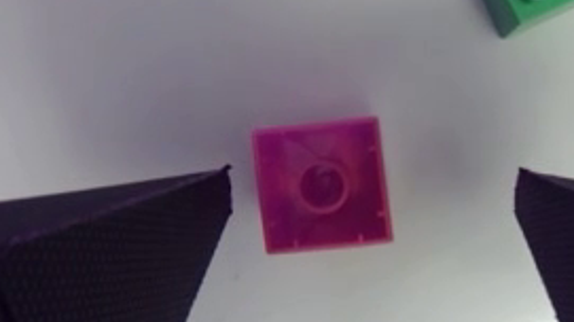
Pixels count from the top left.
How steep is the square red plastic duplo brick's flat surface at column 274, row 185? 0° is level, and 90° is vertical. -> 3 degrees
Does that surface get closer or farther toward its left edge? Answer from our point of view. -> farther
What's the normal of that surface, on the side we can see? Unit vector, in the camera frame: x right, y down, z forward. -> x=-0.19, y=-0.02, z=-0.98
